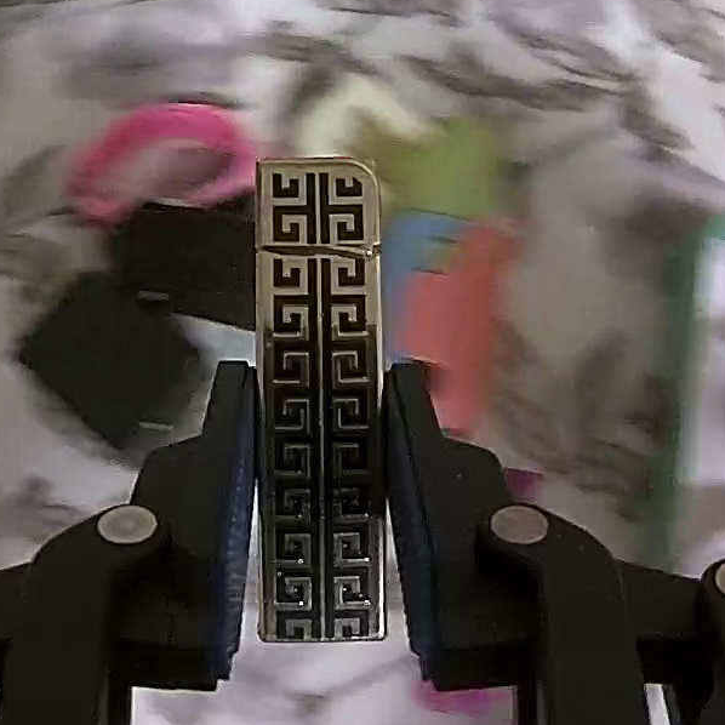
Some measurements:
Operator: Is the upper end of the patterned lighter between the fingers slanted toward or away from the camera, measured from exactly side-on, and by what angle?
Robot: 1° away.
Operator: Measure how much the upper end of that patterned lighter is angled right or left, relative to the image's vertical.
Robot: 1° left.
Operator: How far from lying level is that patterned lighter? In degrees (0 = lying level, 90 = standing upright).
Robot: 10°.
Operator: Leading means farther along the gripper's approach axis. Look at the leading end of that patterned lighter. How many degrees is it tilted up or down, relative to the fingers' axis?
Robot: 57° up.
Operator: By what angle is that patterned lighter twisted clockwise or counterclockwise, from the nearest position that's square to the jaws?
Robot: 1° counterclockwise.
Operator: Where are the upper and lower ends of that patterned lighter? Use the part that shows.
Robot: (318, 156) and (323, 643)
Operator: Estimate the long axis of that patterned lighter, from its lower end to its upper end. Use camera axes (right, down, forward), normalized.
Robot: (-0.02, -1.00, 0.07)
